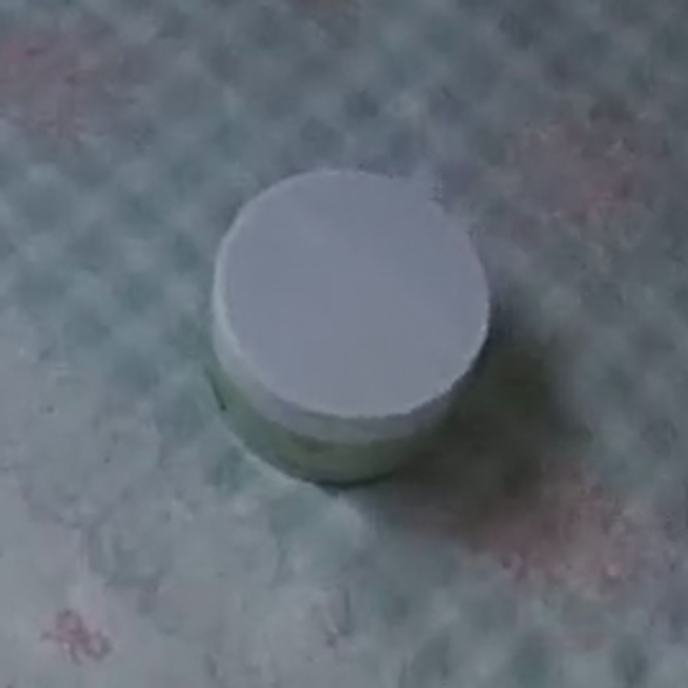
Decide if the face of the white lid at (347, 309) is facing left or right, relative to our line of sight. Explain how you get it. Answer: Normal (right, down, forward): [0.13, -0.43, -0.90]
Result: Right
